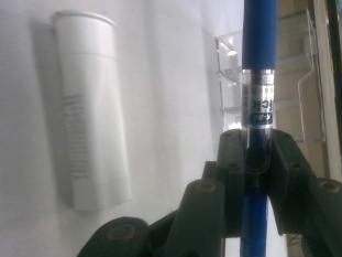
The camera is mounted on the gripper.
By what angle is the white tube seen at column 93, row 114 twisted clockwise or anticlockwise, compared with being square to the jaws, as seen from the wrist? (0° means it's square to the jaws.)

3° anticlockwise

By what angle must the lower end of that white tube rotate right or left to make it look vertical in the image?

Turn it 5° left

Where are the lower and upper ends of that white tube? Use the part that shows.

column 101, row 209 and column 85, row 12

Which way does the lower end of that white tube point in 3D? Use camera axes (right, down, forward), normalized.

(0.06, 1.00, 0.04)

